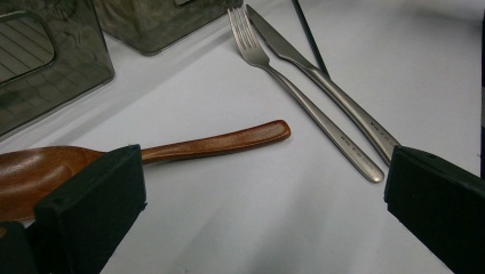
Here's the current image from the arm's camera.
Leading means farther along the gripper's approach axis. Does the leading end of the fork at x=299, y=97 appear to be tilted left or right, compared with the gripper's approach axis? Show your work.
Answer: Ends: upper x=221, y=17; lower x=380, y=180
Axis, lower to upper (right, down, forward): (-0.51, -0.71, 0.48)
Fingers: (0.00, -0.30, 0.95)
Result: Left.
